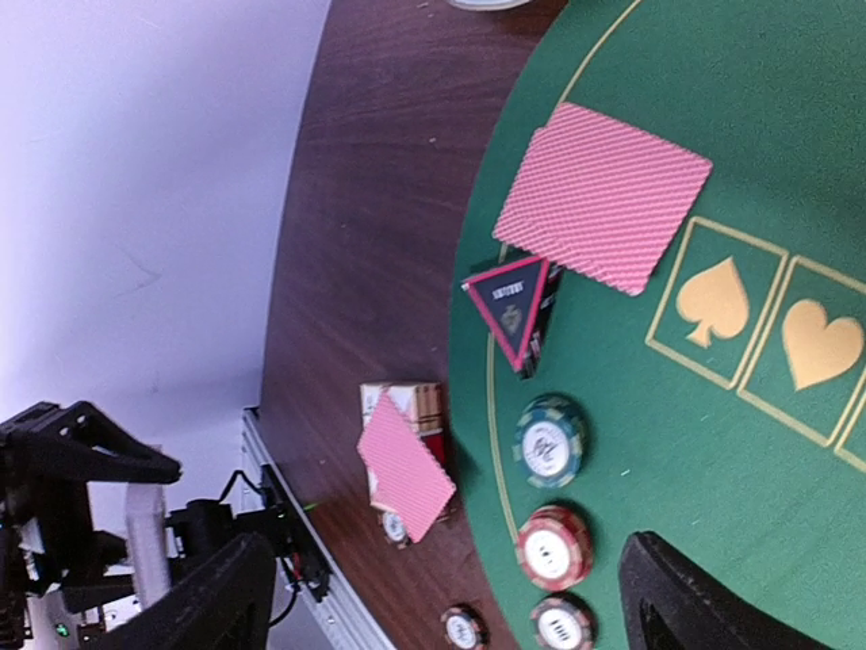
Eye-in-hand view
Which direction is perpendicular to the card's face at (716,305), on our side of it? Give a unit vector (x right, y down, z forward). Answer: (-0.78, 0.01, -0.62)
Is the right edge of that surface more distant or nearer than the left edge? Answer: Nearer
